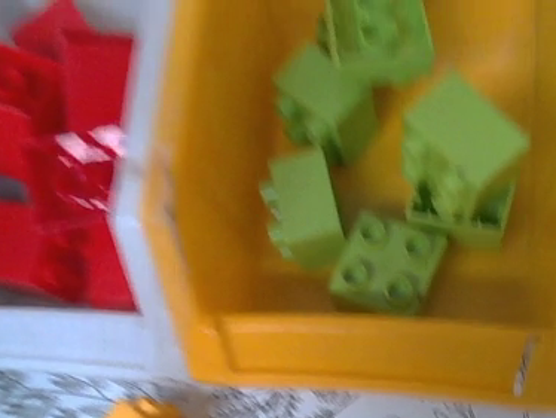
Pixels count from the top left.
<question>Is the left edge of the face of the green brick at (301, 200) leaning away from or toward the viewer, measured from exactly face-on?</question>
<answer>away</answer>
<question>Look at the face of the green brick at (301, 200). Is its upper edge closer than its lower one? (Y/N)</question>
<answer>N</answer>
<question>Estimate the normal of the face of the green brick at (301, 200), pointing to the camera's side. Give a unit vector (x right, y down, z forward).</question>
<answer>[-0.26, -0.41, -0.88]</answer>
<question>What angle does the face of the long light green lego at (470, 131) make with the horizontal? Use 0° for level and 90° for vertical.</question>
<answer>4°</answer>
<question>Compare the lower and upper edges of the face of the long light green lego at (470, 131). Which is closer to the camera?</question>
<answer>lower</answer>
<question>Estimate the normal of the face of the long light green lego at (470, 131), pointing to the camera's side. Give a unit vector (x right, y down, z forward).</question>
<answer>[-0.21, -0.38, -0.90]</answer>
